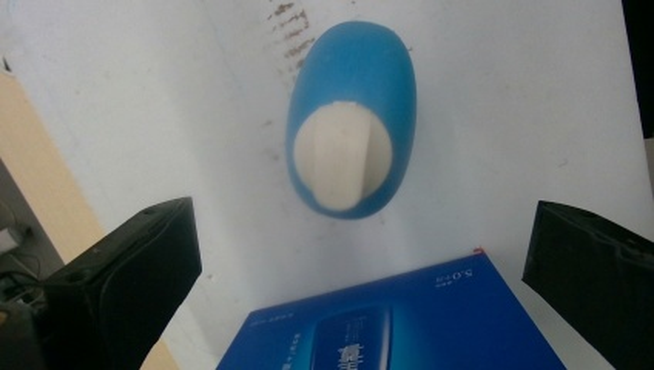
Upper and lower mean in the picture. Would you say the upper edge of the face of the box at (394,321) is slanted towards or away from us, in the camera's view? away
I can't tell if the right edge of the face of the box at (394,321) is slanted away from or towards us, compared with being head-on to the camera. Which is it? towards
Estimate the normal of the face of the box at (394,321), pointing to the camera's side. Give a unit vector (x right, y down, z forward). (-0.33, -0.92, -0.19)
